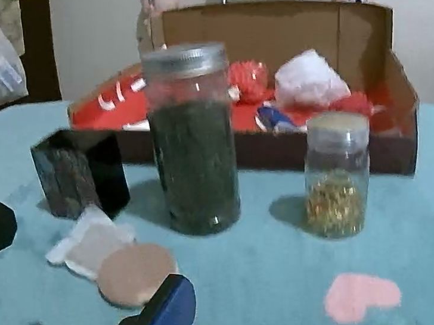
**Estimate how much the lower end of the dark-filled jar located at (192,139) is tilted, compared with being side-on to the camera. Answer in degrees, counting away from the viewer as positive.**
23

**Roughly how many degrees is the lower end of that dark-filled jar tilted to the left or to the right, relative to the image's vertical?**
7° right

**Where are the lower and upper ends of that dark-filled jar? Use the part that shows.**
(206,234) and (183,44)

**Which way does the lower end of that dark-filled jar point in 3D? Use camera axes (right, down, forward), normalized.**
(0.10, 0.90, 0.43)

